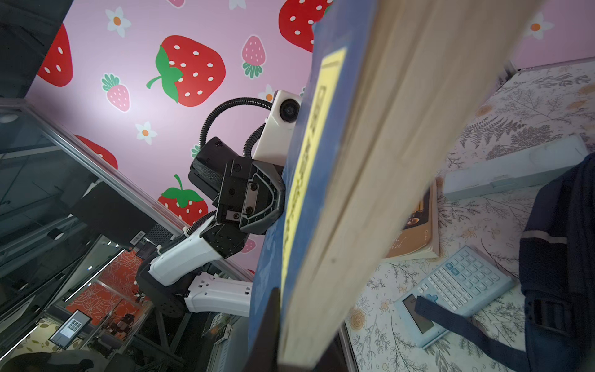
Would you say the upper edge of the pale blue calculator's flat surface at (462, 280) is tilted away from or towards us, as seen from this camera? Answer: away
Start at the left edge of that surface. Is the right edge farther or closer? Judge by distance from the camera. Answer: closer
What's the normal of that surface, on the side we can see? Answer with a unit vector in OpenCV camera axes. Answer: (-0.72, -0.66, -0.24)
